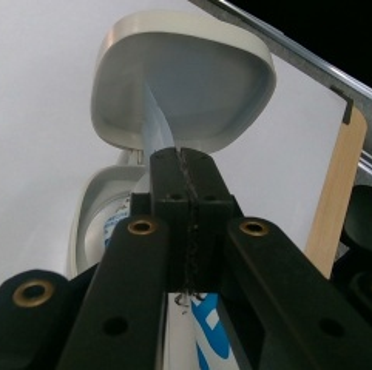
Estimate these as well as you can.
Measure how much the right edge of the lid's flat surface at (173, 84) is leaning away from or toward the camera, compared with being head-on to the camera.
5° away
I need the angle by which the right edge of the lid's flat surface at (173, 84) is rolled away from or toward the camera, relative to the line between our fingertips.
2° away
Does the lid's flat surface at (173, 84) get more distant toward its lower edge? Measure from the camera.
Yes
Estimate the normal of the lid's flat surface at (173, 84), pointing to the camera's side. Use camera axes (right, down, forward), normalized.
[0.07, 0.90, -0.43]
